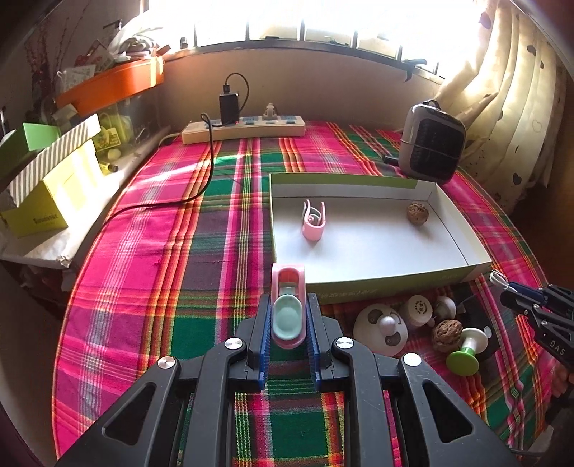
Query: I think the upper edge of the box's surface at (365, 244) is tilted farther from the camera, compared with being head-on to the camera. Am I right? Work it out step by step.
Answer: Normal (right, down, forward): (0.05, -0.68, -0.73)
Result: yes
